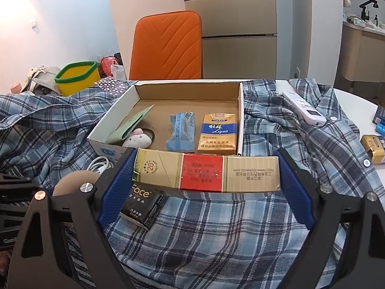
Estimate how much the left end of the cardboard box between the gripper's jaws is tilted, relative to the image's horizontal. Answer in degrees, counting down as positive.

-3

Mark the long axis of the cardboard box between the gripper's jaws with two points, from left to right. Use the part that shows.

(134, 166) and (280, 174)

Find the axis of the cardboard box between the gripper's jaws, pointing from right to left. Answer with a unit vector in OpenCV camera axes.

x=-0.99, y=-0.06, z=0.14

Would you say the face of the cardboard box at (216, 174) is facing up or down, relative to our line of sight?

Up.

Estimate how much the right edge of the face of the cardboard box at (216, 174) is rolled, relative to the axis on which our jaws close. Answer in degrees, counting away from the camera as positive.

-1

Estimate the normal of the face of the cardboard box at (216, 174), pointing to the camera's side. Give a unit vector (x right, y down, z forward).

x=-0.07, y=-0.44, z=-0.89

